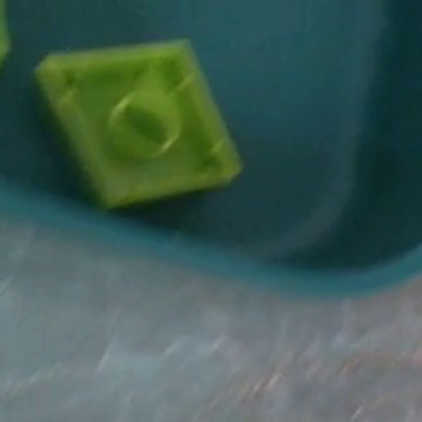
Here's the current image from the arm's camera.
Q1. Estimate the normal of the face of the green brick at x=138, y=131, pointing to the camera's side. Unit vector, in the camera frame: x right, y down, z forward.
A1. x=0.26, y=-0.19, z=-0.95

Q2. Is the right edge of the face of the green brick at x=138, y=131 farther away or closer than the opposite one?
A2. farther away

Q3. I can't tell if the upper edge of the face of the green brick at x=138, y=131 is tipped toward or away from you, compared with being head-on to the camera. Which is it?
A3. away from me

